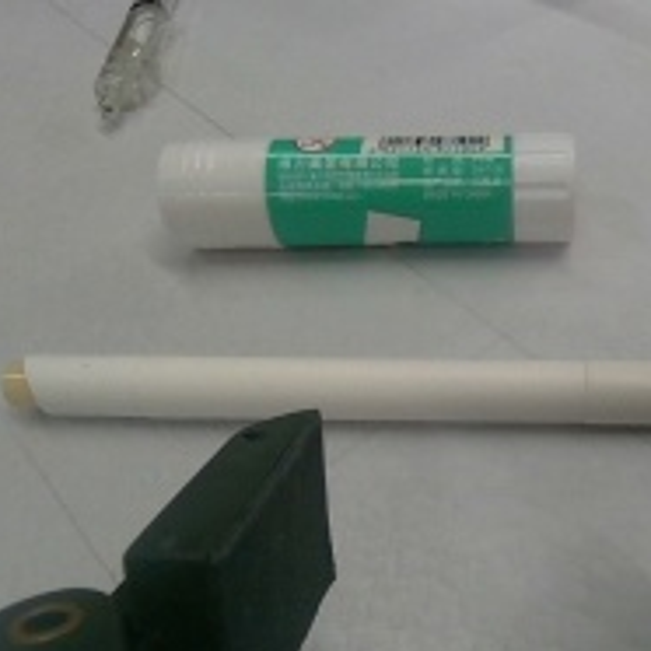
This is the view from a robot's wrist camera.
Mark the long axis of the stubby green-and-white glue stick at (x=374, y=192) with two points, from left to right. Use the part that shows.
(x=159, y=201) and (x=575, y=184)
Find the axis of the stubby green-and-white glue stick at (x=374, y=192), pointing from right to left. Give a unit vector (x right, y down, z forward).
[-0.97, 0.04, 0.26]
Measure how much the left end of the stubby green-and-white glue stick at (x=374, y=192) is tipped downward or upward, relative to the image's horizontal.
down by 2 deg
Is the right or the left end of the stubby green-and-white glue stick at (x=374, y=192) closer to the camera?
right
